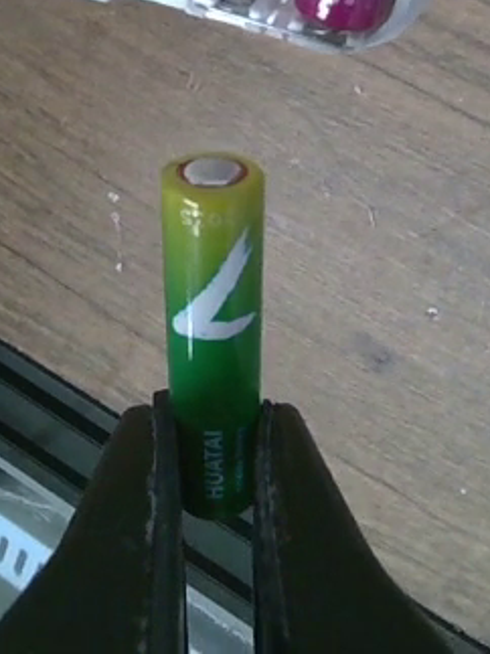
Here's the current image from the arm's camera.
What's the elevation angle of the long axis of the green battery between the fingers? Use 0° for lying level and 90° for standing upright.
7 degrees
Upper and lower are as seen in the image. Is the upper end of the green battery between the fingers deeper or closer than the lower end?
Closer
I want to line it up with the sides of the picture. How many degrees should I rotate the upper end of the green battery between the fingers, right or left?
0 degrees
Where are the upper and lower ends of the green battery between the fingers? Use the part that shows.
x=214, y=152 and x=217, y=517
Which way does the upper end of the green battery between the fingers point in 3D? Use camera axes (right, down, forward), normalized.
[0.01, -0.80, -0.60]
